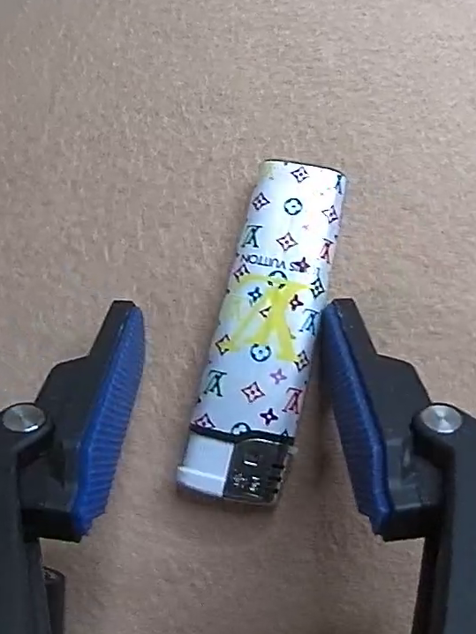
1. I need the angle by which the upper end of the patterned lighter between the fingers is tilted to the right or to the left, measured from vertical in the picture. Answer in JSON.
{"direction": "right", "degrees": 14}
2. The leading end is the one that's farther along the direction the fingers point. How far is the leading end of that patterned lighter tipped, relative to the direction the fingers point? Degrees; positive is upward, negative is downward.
51
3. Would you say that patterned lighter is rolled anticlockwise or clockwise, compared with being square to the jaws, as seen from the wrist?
clockwise
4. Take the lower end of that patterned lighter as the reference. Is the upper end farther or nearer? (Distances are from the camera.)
farther
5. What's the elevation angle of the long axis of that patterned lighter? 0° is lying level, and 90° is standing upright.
1°
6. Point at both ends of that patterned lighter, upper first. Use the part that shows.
<306, 163> and <225, 498>
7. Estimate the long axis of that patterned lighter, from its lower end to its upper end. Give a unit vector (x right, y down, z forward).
[0.24, -0.96, 0.17]
